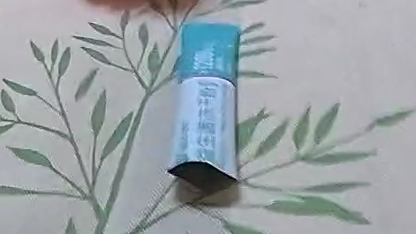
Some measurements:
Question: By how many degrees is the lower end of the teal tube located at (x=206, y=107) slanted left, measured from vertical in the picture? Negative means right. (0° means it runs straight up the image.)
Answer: 4

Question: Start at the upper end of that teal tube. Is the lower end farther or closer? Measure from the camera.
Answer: Closer

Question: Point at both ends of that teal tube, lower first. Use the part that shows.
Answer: (x=200, y=192) and (x=213, y=23)

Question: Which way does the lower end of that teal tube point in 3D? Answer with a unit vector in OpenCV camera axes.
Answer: [-0.04, 0.59, -0.80]

